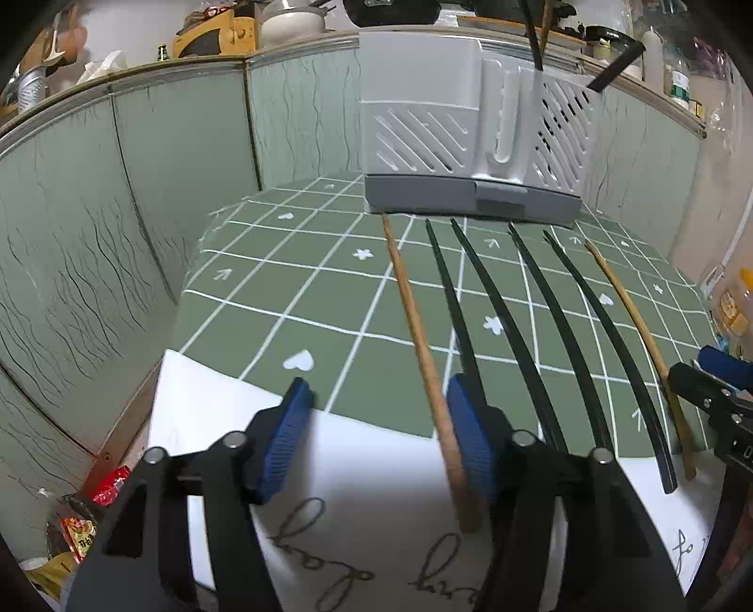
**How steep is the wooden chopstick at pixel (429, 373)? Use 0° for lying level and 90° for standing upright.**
0°.

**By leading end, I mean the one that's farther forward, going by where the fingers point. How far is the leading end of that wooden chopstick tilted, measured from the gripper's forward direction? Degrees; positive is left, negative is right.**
7

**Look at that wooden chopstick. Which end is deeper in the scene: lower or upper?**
The upper end.

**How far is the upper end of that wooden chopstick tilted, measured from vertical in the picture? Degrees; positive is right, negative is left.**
-15

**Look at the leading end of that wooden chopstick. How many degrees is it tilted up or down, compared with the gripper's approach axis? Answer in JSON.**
{"direction": "up", "degrees": 28}

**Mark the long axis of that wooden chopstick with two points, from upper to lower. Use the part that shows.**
(381, 214) and (468, 533)

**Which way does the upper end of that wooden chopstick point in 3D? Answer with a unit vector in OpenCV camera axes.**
(-0.11, -0.67, 0.74)

